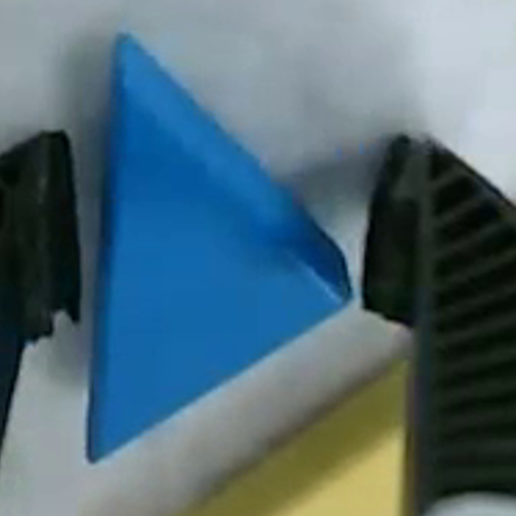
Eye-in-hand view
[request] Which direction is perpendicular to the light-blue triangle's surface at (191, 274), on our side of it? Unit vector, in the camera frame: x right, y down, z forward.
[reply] (0.04, 0.59, -0.80)
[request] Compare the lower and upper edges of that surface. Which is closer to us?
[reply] The upper edge.
